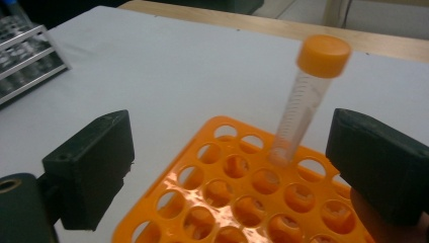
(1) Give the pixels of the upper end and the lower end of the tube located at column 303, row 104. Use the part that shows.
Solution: column 332, row 37 and column 276, row 164
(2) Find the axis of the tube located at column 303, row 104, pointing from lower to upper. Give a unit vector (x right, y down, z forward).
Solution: [0.02, -0.66, -0.75]
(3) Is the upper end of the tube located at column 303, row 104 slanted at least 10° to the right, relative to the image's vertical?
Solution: yes
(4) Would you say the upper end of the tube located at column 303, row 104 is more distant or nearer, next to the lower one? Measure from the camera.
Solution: nearer
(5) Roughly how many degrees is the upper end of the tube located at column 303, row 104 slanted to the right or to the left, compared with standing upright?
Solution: right by 7°
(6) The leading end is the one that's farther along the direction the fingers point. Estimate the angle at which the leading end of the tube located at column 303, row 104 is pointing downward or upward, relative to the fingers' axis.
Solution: down by 59°
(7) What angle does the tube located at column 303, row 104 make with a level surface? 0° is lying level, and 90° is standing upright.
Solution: 82°
